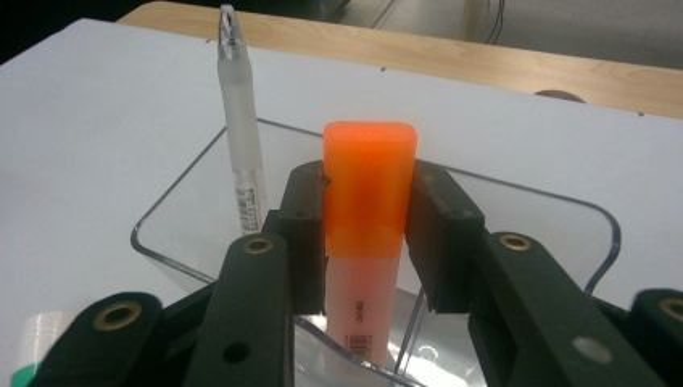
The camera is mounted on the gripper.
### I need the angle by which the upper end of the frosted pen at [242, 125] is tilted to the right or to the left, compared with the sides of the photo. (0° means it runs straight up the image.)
7° to the left

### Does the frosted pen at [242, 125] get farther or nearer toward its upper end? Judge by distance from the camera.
nearer

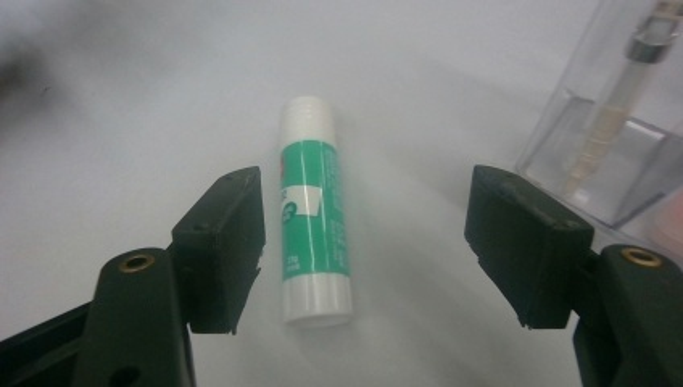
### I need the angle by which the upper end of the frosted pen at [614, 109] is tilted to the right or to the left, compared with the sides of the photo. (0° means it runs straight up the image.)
29° to the right

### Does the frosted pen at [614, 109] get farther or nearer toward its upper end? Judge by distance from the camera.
nearer

